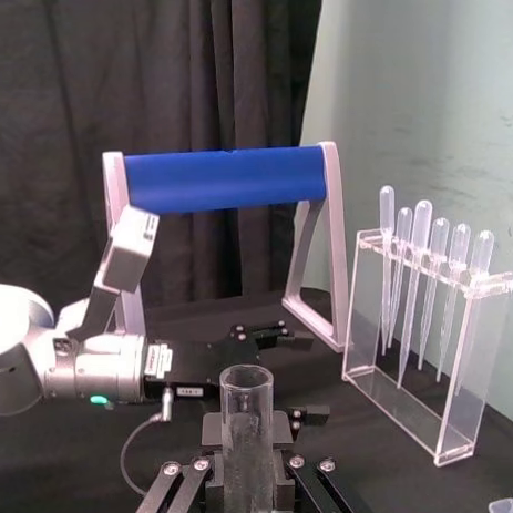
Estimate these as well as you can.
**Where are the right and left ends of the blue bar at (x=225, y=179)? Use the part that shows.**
(x=324, y=173) and (x=127, y=186)

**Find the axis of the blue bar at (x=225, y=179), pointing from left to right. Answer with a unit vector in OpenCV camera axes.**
(0.89, -0.12, 0.43)

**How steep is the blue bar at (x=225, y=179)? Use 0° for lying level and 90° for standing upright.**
1°

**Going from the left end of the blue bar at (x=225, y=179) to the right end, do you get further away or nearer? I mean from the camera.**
Further away

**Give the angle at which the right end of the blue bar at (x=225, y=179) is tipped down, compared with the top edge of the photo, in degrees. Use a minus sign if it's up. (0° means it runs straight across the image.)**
-4

